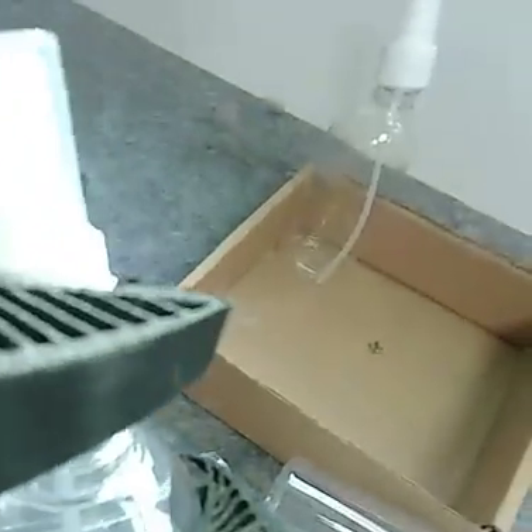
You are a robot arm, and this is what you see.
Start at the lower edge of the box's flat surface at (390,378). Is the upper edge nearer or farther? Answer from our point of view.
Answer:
Farther.
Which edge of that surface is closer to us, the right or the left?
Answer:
Left.
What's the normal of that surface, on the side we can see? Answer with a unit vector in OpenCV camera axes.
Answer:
[0.29, -0.70, -0.65]
